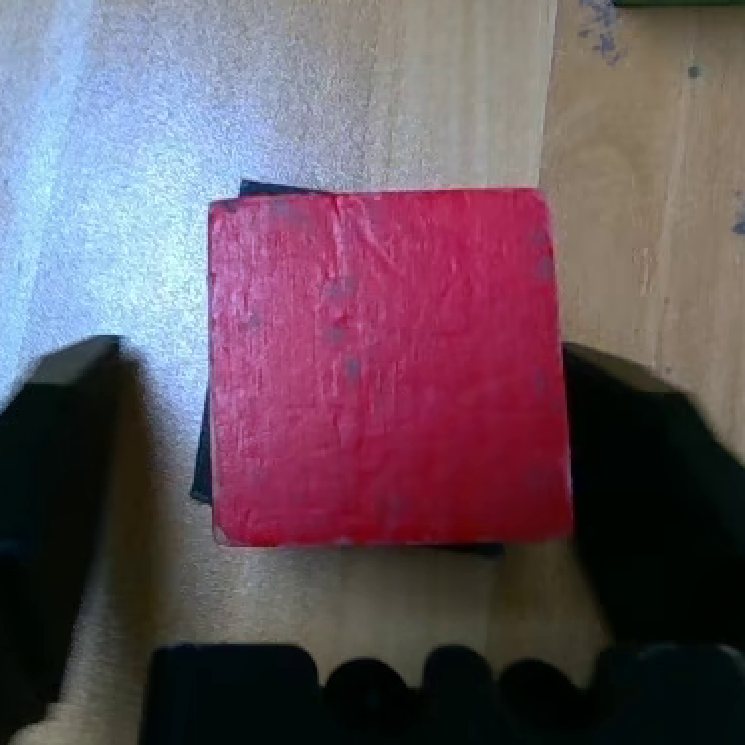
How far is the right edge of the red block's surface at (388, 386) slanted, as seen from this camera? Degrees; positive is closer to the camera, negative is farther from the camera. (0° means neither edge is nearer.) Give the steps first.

Normal (right, down, forward): x=0.05, y=-0.10, z=-0.99
Result: -4

